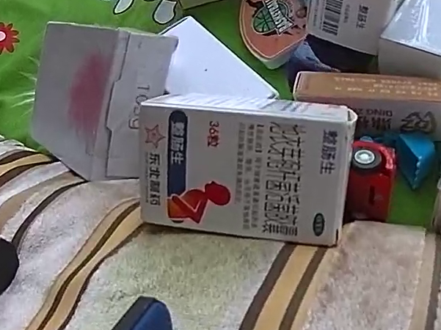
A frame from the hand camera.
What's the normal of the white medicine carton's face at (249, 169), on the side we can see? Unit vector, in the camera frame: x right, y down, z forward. x=-0.28, y=0.20, z=-0.94
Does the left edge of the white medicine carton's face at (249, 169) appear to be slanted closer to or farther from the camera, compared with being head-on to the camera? Farther from the camera
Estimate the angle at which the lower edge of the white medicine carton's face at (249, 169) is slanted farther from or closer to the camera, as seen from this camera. 12° farther from the camera
